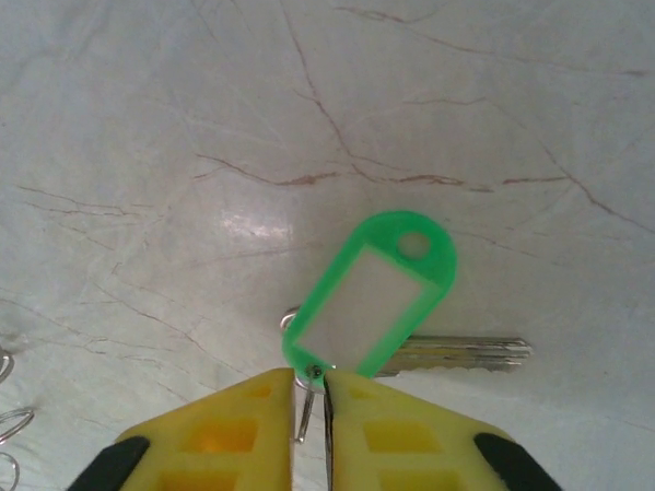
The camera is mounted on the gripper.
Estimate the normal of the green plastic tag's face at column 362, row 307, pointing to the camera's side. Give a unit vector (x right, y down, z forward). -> (-0.25, 0.41, -0.88)
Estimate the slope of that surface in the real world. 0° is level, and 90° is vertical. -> 3°.
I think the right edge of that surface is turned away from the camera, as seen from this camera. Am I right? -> Nope.
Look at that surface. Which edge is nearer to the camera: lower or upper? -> Upper.
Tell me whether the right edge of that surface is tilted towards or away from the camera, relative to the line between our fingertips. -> Towards.
